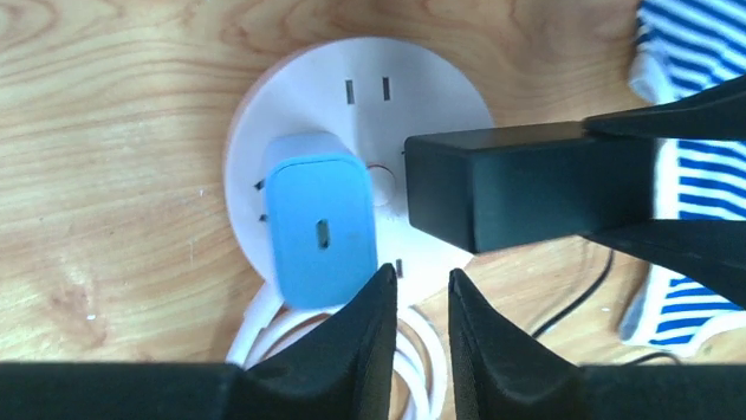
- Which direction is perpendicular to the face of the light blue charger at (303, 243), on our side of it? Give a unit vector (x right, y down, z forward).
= x=0.25, y=0.24, z=-0.94
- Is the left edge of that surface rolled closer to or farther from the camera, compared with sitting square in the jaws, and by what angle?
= closer by 20°
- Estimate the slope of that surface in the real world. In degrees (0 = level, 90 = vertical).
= 3°
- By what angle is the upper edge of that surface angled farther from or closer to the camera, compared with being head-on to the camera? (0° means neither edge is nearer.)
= closer by 17°
